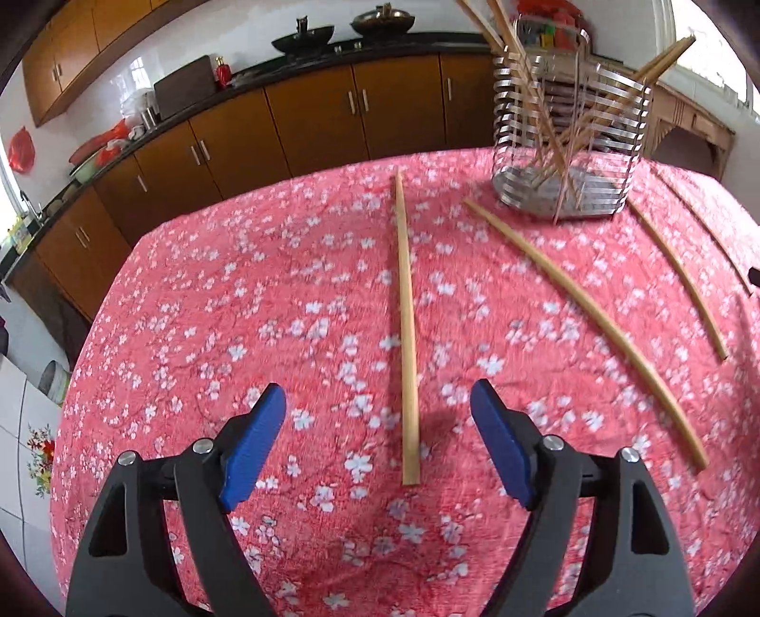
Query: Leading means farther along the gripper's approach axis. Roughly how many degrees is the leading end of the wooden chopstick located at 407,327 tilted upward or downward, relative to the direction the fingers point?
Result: upward by 36°
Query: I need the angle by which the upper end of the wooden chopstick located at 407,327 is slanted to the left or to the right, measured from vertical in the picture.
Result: to the left by 2°
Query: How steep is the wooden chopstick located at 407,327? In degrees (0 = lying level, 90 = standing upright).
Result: 0°
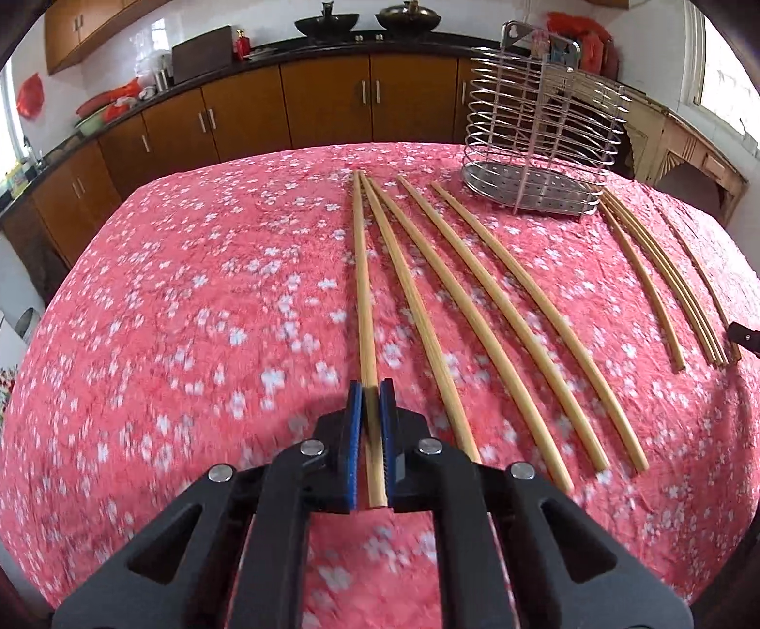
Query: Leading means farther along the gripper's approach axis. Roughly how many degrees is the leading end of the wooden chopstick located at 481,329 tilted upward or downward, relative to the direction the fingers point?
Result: upward by 36°
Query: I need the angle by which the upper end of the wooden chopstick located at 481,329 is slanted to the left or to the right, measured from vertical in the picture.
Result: to the left by 32°
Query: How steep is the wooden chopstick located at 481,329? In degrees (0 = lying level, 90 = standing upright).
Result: 0°
